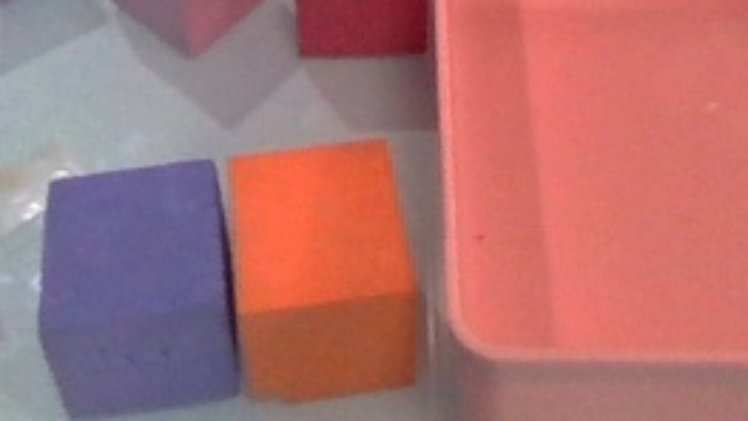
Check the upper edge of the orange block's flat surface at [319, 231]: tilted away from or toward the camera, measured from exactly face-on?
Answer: Away.
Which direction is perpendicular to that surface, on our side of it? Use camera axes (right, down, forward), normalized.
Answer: x=-0.01, y=-0.51, z=-0.86
